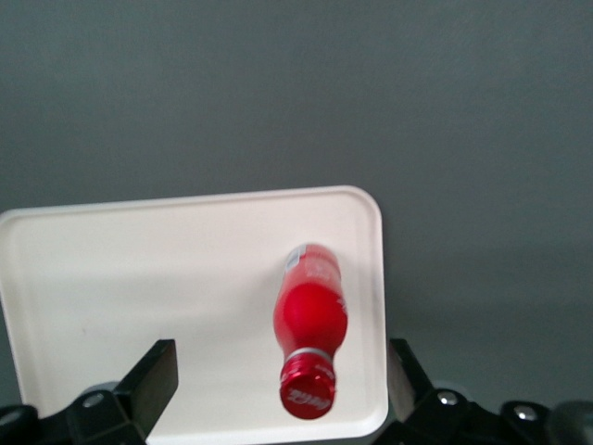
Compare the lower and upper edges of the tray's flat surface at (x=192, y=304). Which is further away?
lower

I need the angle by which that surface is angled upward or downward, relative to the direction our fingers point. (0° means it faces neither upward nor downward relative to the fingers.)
down by 2 degrees

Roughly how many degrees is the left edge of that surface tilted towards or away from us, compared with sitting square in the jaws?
away by 1 degree

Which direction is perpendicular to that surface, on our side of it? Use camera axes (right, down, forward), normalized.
x=-0.03, y=0.16, z=-0.99

